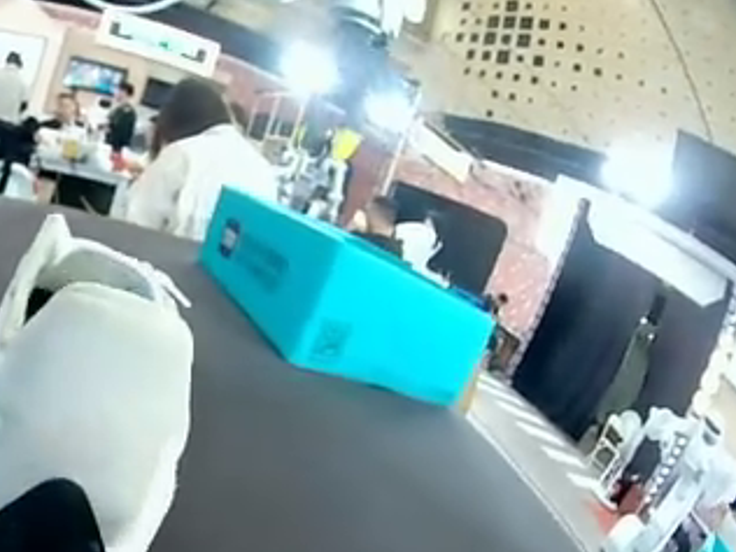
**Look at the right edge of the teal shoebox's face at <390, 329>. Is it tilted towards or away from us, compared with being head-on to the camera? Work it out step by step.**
Normal (right, down, forward): x=0.55, y=0.35, z=-0.76
Result: Away

